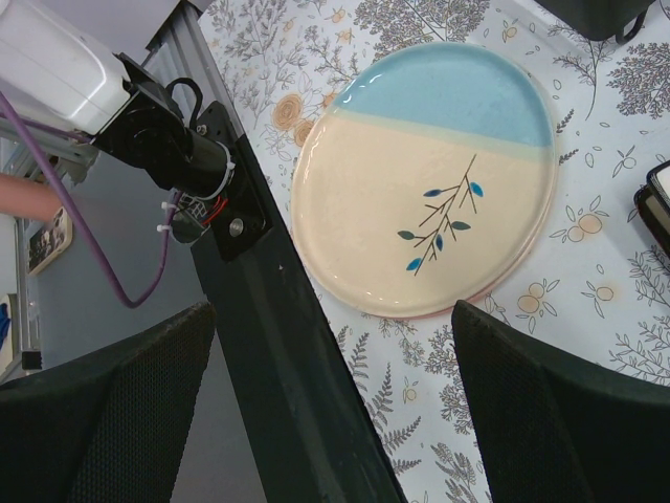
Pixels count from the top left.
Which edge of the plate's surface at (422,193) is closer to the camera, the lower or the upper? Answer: Lower.
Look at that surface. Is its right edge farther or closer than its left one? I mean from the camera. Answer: Closer.
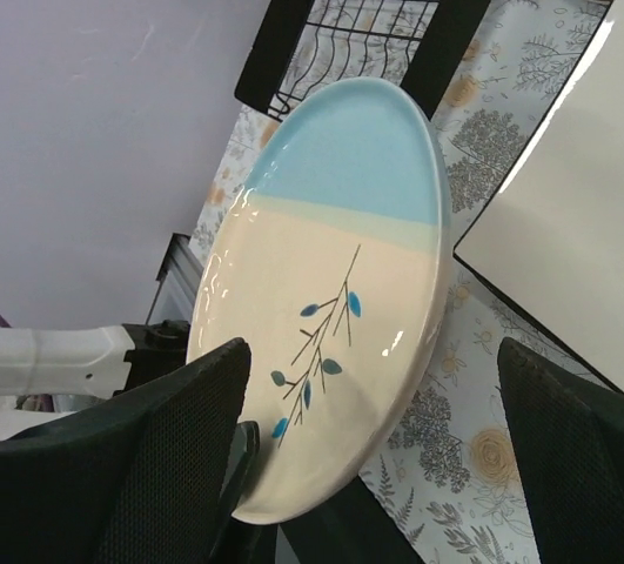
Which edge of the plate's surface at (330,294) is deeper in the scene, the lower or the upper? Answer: Upper.
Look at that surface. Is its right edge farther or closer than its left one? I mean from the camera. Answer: Closer.
